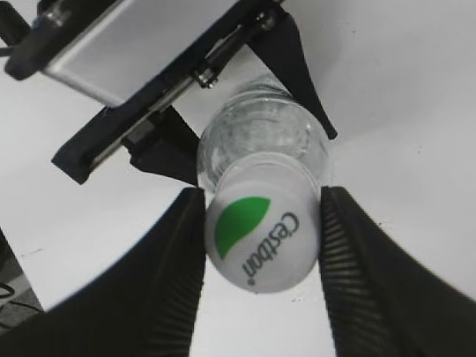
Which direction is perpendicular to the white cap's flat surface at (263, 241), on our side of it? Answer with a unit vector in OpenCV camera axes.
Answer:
[-0.20, 0.25, -0.95]
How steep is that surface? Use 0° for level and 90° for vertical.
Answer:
10°.
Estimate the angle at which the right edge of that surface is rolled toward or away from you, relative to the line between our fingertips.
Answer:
9° toward.
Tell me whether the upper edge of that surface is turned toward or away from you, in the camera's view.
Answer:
Toward.
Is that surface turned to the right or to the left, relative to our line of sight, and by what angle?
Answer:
9° left.
